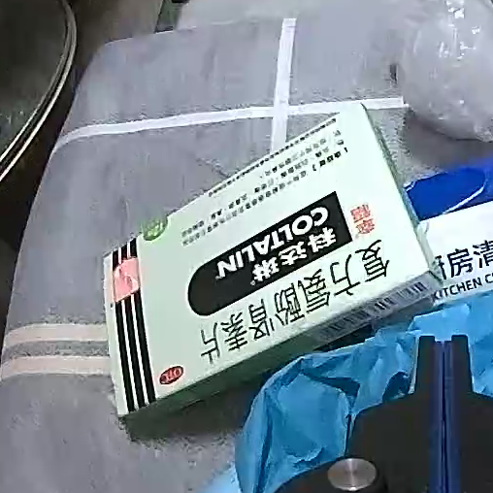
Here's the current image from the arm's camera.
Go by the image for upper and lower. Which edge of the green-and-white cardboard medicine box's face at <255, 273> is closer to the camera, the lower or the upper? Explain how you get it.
Normal (right, down, forward): (-0.56, -0.35, -0.75)
Result: lower
